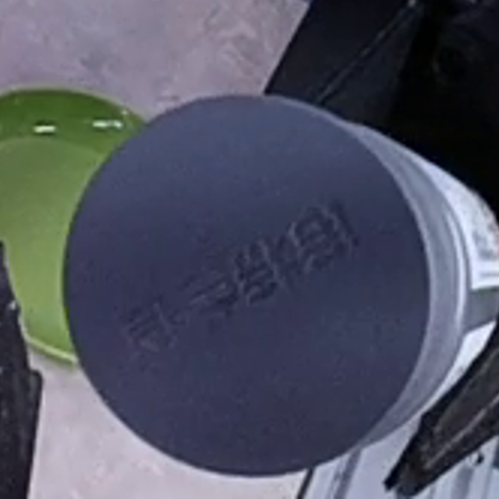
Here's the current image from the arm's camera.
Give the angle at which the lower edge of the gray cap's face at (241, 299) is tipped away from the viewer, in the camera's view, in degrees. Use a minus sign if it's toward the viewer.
3
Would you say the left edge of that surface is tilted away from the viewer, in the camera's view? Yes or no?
yes
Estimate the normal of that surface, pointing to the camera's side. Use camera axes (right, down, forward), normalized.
x=-0.33, y=0.00, z=-0.94
